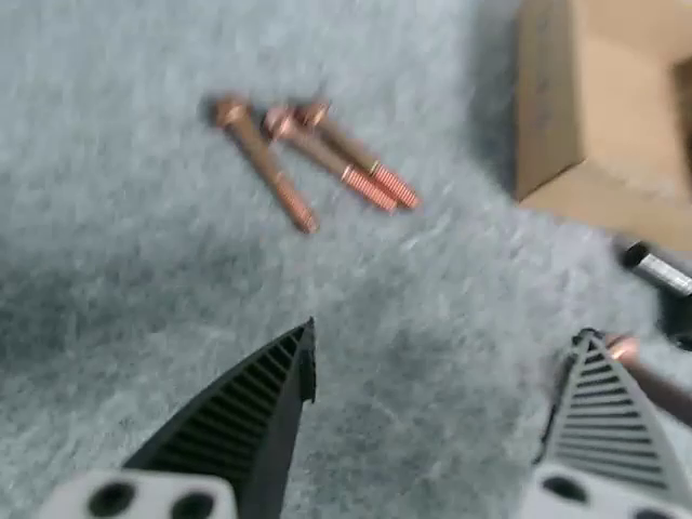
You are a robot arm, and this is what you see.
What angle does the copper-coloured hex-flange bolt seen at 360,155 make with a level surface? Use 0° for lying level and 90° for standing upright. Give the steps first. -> Ends: left 301,103; right 417,205
Axis, right to left (right, down, forward): x=-0.76, y=-0.65, z=-0.06
Up: x=0.26, y=-0.34, z=-0.90
Result: 4 degrees
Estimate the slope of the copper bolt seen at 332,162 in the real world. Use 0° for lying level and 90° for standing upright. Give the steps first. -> Ends: left 268,112; right 394,209
Axis, right to left (right, down, forward): x=-0.80, y=-0.59, z=-0.10
Up: x=0.26, y=-0.34, z=-0.90
Result: 5 degrees
